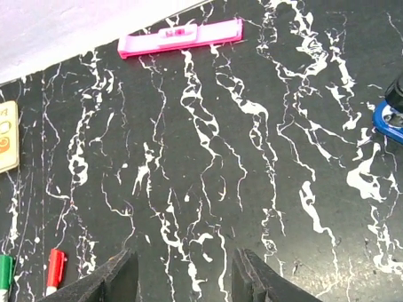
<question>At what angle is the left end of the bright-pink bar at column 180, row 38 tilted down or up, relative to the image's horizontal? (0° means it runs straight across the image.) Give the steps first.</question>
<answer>Ends: left column 117, row 48; right column 242, row 28
Result: down by 9°</answer>
